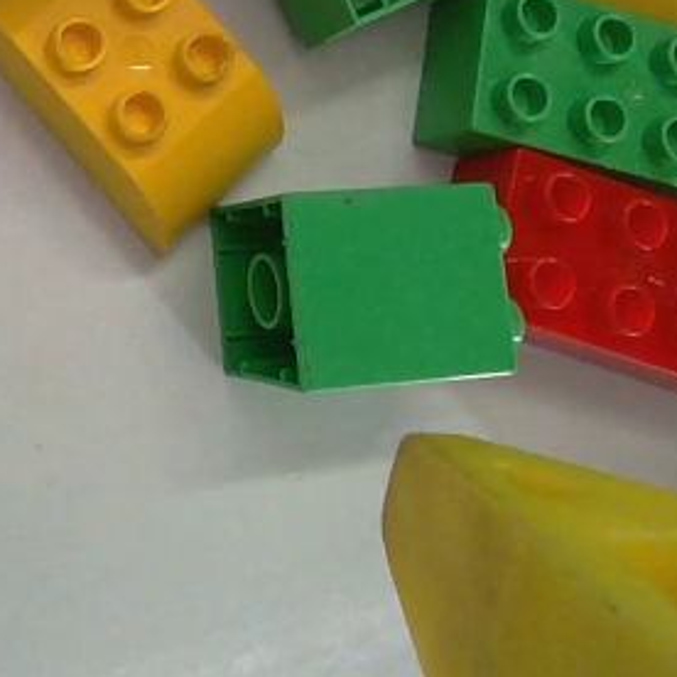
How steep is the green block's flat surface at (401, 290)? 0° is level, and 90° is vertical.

0 degrees

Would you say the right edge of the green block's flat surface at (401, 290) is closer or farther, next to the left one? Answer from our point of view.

farther

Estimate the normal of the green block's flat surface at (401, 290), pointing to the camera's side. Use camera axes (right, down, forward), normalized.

[0.47, 0.02, -0.88]

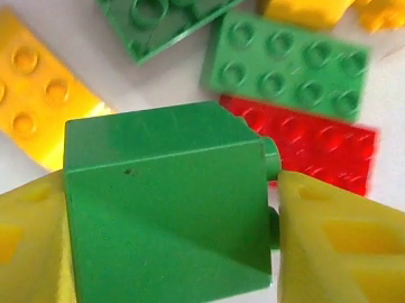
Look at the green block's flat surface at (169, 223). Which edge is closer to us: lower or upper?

upper

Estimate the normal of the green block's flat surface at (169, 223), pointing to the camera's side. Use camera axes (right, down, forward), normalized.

[0.23, 0.29, -0.93]

